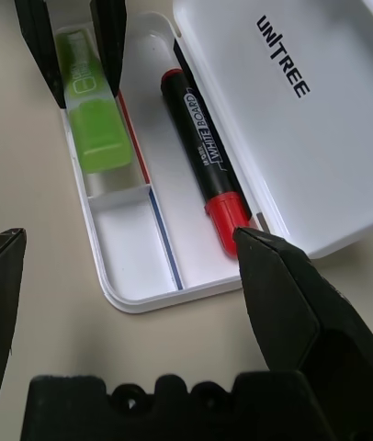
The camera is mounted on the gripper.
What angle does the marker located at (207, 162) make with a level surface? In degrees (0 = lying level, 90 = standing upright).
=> 1 degree
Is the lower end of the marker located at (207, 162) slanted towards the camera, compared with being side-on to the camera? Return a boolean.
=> True
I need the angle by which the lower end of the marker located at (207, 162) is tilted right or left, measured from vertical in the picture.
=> Right by 21 degrees
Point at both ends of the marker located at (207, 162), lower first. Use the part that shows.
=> (243, 254) and (171, 69)
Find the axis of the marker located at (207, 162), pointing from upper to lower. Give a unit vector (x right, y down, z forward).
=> [0.30, 0.90, -0.32]
